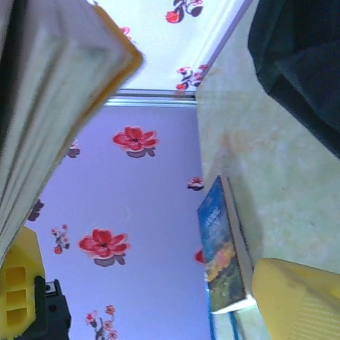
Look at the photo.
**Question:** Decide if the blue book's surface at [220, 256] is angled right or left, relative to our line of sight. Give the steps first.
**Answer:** Normal (right, down, forward): x=-0.97, y=-0.03, z=-0.24
Result: left

